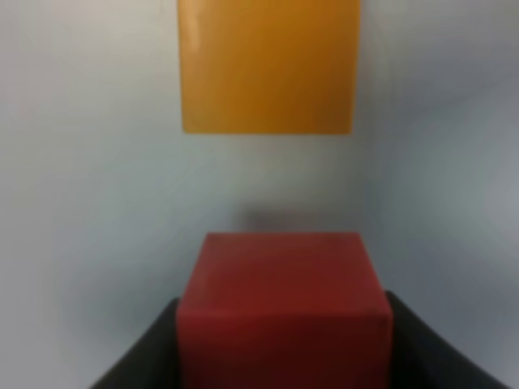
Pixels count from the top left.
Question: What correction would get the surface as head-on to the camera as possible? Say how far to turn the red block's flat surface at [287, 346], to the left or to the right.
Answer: Turn it 4 deg left

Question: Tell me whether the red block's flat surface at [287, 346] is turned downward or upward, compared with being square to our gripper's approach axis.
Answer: Up

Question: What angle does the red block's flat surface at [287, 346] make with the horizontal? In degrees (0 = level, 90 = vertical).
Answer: 5 deg

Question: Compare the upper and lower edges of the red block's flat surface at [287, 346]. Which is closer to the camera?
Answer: Upper

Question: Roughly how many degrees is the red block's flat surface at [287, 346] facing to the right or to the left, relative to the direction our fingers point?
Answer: 0 deg

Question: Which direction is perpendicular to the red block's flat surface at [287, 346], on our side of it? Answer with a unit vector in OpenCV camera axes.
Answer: [0.00, 0.23, -0.97]

